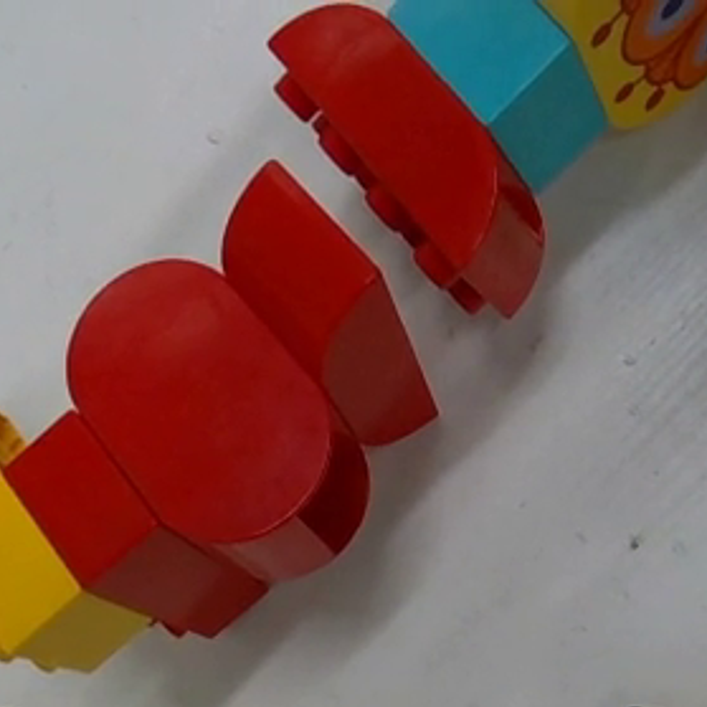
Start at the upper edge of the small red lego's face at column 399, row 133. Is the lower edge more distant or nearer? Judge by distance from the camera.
Nearer
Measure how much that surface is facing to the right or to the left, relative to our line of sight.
25 degrees left
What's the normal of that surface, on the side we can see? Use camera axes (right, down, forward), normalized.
(-0.42, -0.22, -0.88)
